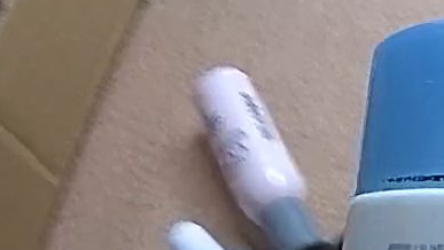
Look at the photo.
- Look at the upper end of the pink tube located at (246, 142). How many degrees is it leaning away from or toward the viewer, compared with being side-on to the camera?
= away by 36°
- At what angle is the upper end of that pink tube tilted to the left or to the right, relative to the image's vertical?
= left by 25°
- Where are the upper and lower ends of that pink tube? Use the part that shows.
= (213, 68) and (281, 214)
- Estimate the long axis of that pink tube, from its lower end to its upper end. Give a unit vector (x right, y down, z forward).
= x=-0.33, y=-0.72, z=0.61
